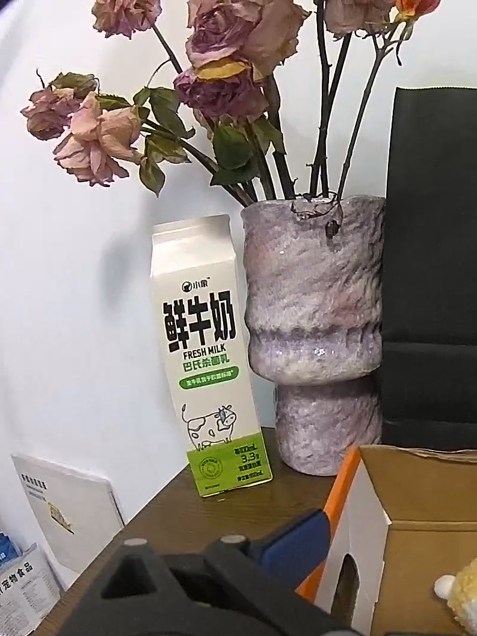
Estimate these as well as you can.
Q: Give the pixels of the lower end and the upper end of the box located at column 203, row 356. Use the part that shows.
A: column 235, row 490 and column 187, row 219
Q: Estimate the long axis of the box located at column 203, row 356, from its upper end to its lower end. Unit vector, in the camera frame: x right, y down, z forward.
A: (0.15, 0.98, 0.14)
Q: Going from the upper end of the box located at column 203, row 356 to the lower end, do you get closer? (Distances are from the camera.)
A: Nope.
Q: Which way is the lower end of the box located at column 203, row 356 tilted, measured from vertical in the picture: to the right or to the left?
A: Right.
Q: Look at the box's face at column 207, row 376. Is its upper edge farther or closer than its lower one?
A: Closer.
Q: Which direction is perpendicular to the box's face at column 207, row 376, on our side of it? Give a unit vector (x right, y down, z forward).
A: (0.08, 0.15, -0.99)
